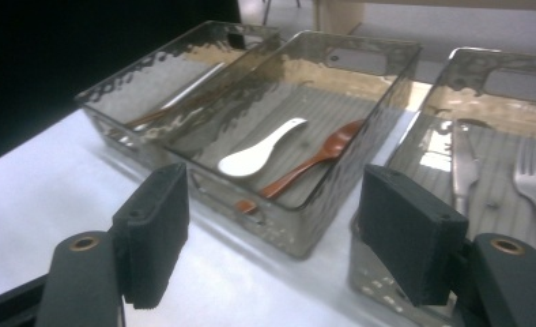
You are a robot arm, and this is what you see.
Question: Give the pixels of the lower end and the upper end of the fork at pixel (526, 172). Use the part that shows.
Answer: (527, 207) and (525, 138)

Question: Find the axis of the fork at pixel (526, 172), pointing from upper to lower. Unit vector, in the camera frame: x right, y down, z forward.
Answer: [-0.46, 0.67, -0.58]

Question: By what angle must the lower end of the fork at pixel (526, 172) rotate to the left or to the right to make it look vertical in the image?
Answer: turn it 2° to the left

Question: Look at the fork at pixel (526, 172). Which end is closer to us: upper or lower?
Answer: the lower end

